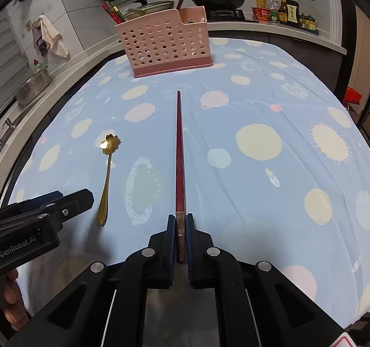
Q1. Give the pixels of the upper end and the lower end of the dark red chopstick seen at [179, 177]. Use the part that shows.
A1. [178, 91] and [181, 263]

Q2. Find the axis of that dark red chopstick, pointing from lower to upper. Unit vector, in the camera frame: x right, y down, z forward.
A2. [-0.03, -0.81, 0.59]

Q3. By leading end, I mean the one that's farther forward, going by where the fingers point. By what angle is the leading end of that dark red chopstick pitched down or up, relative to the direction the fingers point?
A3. up by 41°

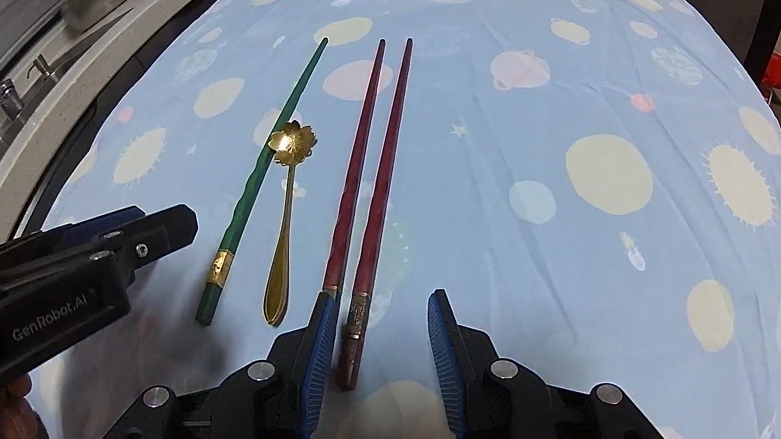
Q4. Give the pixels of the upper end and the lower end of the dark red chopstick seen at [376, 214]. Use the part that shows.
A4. [410, 38] and [344, 389]

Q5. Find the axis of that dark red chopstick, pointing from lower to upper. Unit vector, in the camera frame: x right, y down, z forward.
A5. [0.14, -0.85, 0.52]

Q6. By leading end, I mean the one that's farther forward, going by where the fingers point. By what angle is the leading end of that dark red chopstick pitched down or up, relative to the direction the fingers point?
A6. up by 43°

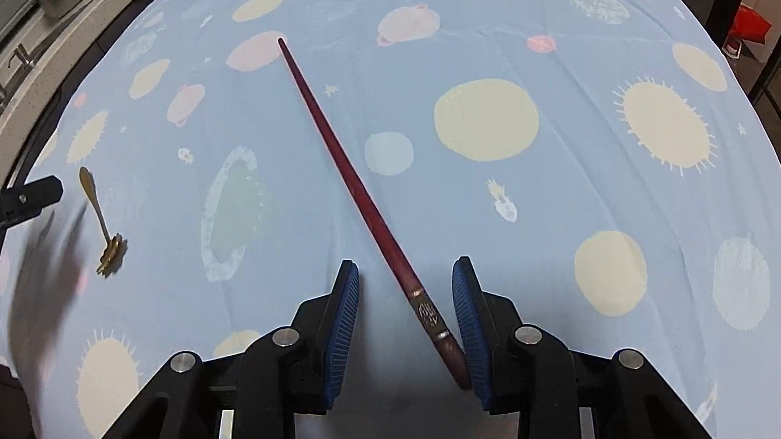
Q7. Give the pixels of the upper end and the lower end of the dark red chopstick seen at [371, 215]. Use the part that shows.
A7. [279, 39] and [472, 387]

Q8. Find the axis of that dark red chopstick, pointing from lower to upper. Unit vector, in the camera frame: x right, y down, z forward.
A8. [-0.45, -0.77, 0.46]

